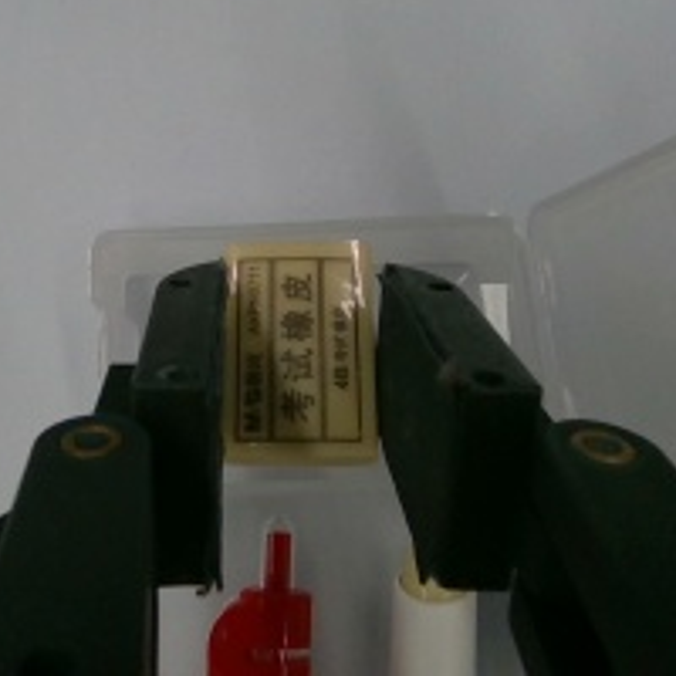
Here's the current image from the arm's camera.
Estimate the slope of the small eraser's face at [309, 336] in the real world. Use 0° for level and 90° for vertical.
5 deg
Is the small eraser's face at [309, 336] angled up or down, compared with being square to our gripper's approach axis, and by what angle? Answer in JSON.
{"direction": "up", "degrees": 32}
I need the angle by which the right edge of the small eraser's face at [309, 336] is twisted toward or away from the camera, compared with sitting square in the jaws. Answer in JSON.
{"direction": "toward", "degrees": 6}
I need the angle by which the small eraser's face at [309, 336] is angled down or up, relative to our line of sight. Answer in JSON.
{"direction": "up", "degrees": 9}
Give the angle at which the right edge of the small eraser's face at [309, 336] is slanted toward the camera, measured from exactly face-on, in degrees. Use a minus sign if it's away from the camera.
0
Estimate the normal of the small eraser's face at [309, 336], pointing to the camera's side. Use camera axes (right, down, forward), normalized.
x=0.04, y=-0.16, z=-0.99
